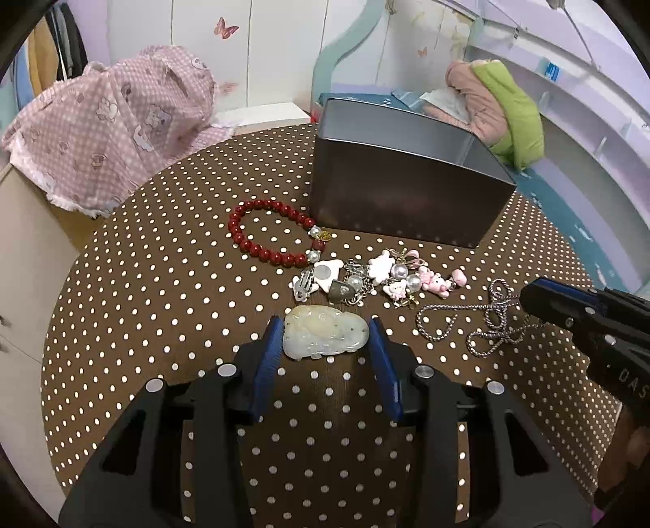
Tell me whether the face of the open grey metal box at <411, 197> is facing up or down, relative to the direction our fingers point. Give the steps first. Normal (right, down, forward): (-0.06, 0.79, -0.61)
Fingers: (-0.01, -0.27, 0.96)
Result: down
